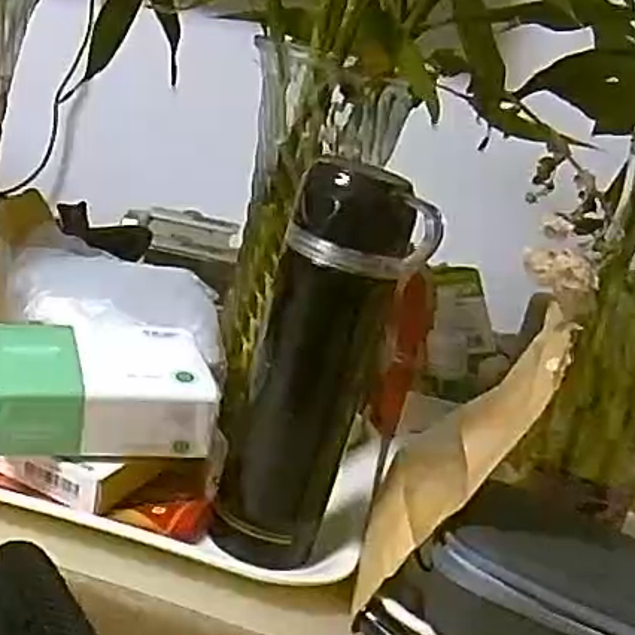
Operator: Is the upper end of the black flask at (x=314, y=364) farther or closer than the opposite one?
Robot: closer
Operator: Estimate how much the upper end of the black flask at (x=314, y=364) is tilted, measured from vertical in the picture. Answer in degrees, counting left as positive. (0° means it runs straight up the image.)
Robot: -18
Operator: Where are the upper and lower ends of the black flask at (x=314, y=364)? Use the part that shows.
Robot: (x=375, y=167) and (x=250, y=562)
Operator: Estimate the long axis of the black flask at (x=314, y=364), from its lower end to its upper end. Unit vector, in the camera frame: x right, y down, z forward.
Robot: (0.29, -0.91, -0.30)
